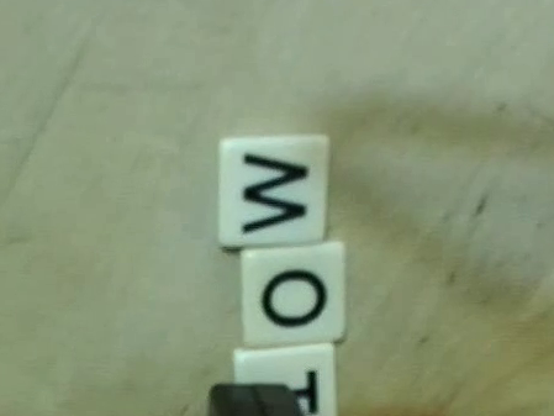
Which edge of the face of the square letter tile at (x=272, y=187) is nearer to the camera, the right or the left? Left.
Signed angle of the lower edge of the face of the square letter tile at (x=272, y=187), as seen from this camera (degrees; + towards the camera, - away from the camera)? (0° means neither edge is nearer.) -6
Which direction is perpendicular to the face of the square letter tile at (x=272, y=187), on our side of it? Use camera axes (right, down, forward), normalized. [0.20, 0.13, -0.97]
